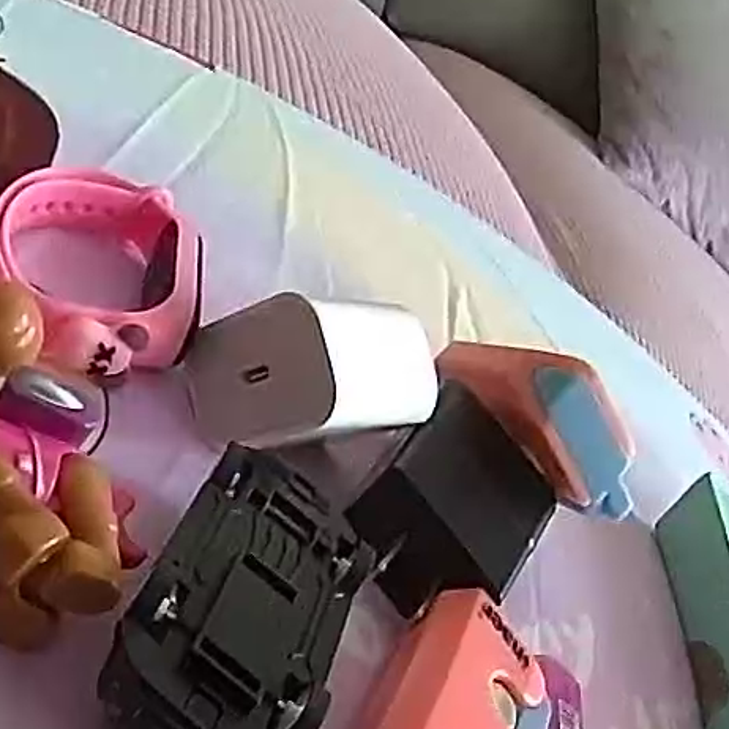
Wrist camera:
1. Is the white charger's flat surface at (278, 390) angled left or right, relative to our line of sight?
left
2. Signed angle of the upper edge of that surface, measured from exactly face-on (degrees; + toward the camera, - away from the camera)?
3
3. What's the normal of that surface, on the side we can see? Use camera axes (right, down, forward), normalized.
[-0.55, 0.01, -0.83]
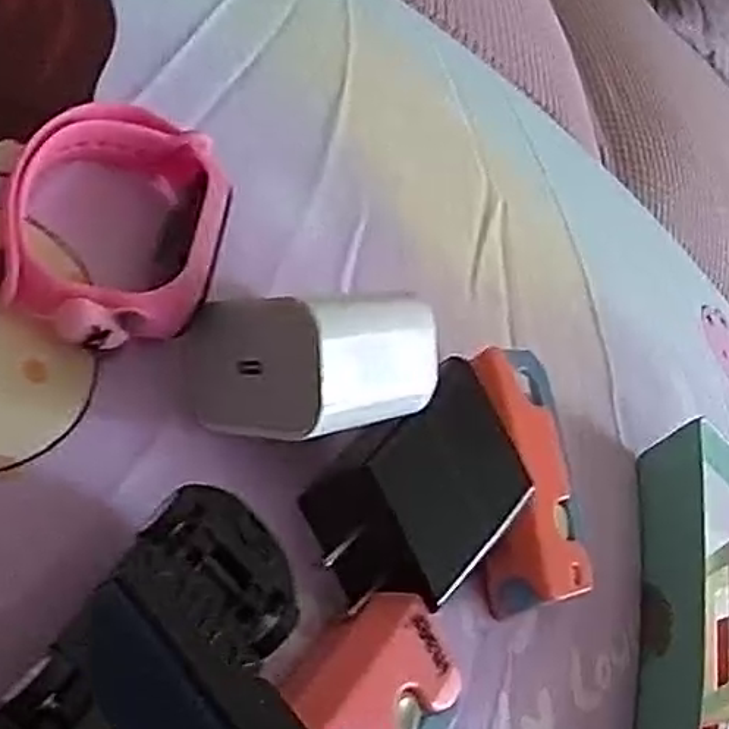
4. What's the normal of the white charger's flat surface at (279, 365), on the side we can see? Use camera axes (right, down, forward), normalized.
[-0.60, 0.06, -0.79]
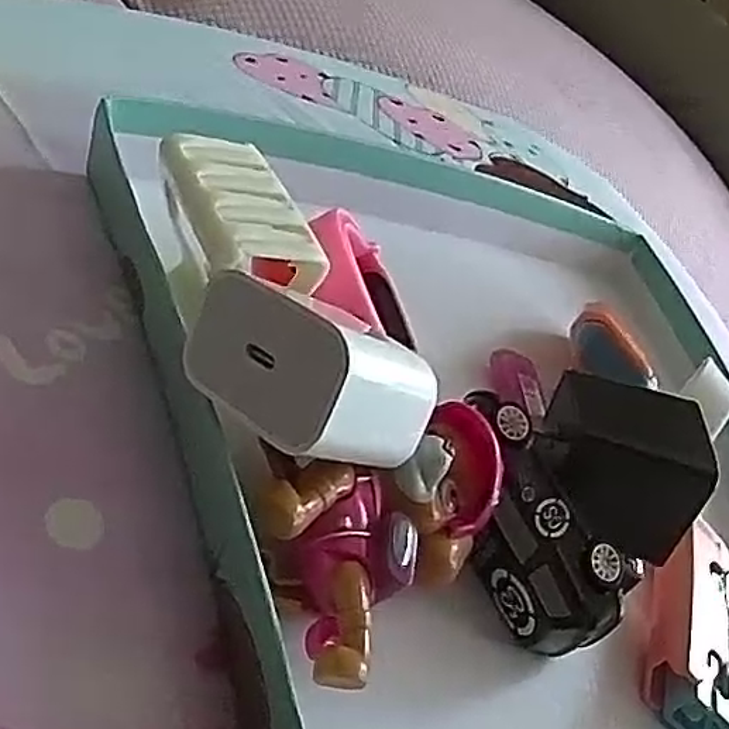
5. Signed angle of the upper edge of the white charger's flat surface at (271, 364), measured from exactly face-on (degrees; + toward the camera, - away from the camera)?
-7
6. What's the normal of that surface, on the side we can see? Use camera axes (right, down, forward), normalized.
[-0.52, -0.10, -0.85]
